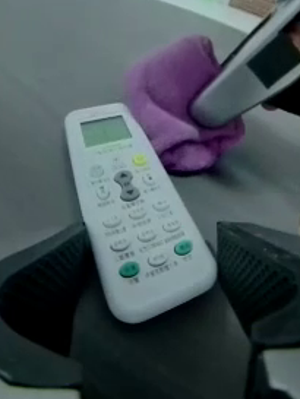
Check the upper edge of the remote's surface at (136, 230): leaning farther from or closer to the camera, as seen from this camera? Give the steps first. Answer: Normal (right, down, forward): x=0.04, y=-0.47, z=-0.88
Result: farther from the camera
